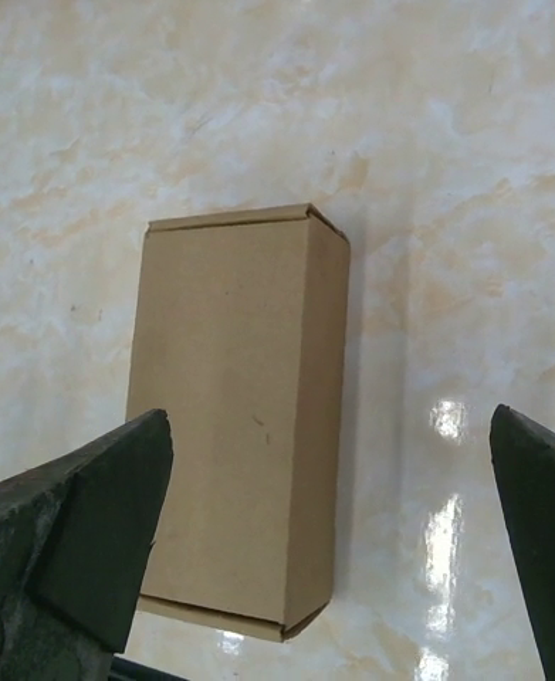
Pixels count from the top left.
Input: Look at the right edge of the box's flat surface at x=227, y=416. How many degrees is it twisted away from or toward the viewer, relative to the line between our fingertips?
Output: toward by 21 degrees
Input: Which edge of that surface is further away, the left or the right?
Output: left
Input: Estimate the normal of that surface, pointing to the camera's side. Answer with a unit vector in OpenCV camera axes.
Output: [-0.46, -0.15, -0.87]
